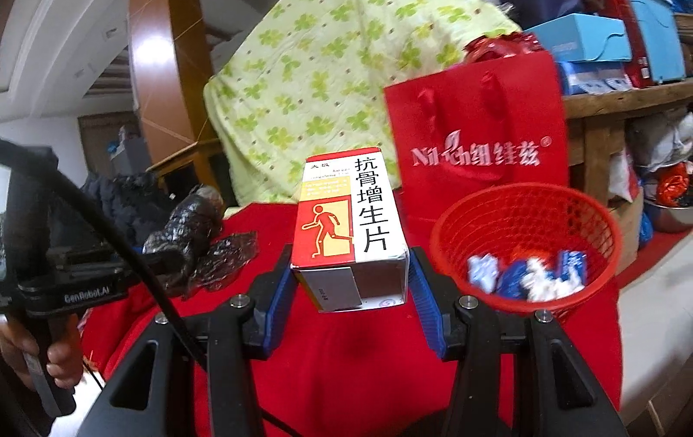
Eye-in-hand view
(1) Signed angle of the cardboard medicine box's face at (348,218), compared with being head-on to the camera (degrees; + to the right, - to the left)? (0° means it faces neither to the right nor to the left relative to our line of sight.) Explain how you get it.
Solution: Normal (right, down, forward): (-0.17, -0.66, -0.73)
Result: -13
